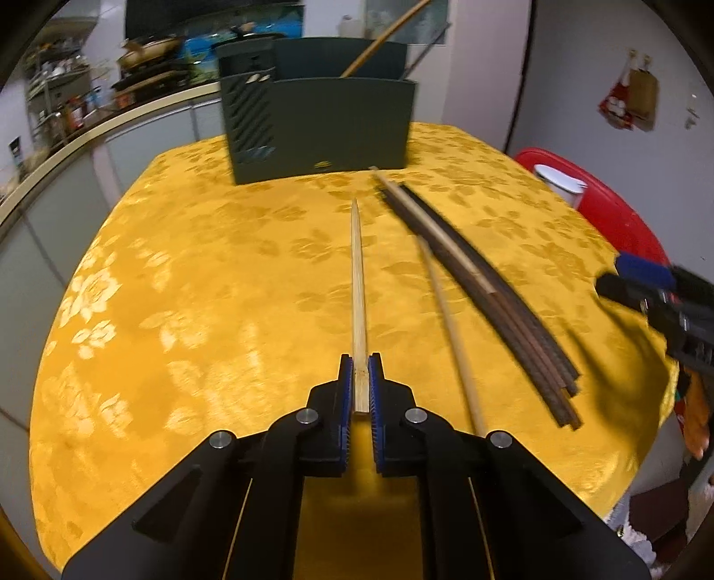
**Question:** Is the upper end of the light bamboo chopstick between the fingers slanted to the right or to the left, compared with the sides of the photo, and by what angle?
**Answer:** to the left by 2°

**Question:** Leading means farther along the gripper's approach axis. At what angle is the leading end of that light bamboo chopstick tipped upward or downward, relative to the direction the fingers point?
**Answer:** upward by 31°

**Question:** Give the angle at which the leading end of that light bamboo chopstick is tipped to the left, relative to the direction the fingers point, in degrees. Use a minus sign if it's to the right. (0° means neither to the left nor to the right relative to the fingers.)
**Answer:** 1

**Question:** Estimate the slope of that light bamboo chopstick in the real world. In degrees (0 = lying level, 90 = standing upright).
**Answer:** 3°

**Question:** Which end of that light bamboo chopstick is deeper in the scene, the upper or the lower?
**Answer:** the upper end

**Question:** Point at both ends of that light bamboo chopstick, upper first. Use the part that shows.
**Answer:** (354, 199) and (362, 413)

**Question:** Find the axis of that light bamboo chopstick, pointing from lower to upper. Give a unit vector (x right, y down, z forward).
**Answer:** x=-0.02, y=-0.70, z=0.71

